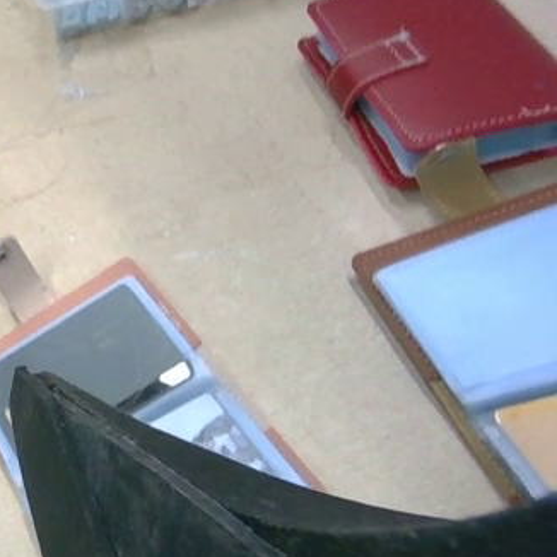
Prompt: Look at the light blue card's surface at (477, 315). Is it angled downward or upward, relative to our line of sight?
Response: upward

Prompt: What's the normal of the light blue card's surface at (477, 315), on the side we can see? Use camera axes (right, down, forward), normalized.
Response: [-0.11, -0.44, -0.89]

